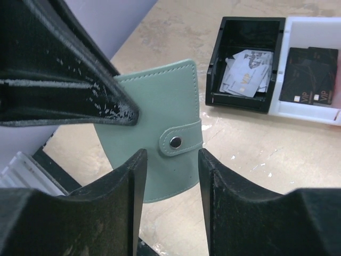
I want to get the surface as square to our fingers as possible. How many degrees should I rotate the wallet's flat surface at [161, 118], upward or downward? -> Turn it 22 degrees down.
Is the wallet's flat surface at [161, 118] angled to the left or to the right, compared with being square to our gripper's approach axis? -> Right.
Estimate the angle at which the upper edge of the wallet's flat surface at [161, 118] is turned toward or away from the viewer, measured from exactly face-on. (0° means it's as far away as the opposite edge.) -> 25 degrees toward.
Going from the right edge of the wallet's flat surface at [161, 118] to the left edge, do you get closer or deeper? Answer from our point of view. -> Closer.
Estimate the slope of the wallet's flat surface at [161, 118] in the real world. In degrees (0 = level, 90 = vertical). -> 57 degrees.
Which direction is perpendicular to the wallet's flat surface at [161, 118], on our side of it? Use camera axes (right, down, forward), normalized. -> (0.26, 0.45, -0.85)
